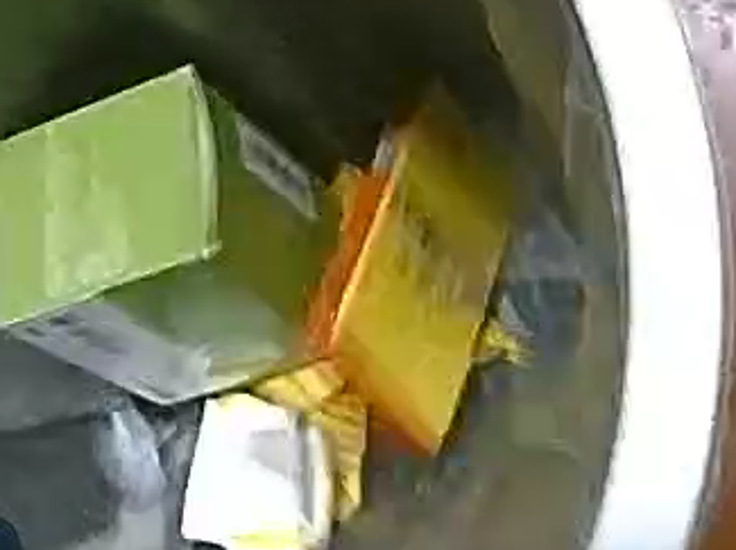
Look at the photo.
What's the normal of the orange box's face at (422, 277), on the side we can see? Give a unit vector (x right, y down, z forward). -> [0.54, -0.10, -0.83]
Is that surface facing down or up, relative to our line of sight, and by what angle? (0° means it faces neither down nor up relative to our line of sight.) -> 7 deg up
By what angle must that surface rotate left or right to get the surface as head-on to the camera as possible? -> turn it 35 deg left
